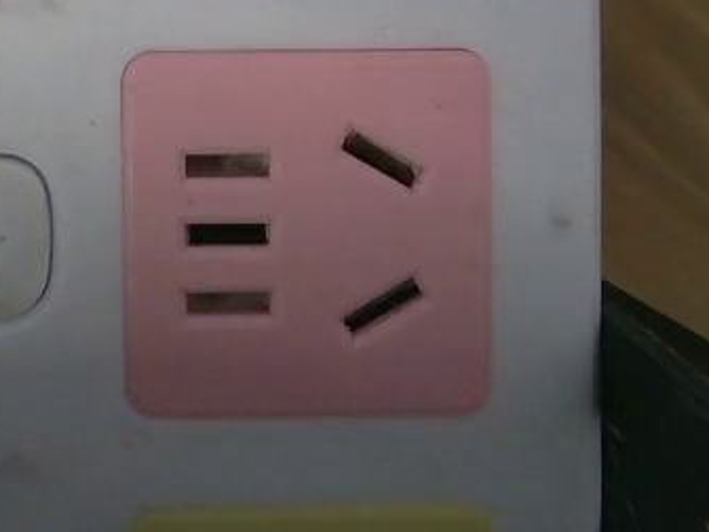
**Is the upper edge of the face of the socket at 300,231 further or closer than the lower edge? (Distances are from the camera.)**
closer

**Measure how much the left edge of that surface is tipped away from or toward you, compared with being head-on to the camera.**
toward by 8°

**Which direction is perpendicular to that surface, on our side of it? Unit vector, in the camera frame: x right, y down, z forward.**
[0.20, 0.21, -0.96]

